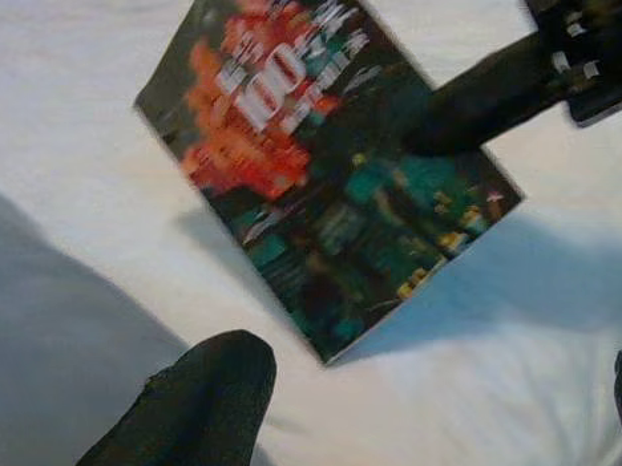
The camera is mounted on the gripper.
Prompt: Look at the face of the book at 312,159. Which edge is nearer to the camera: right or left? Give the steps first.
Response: Normal (right, down, forward): [-0.55, 0.10, -0.83]
Result: the right edge

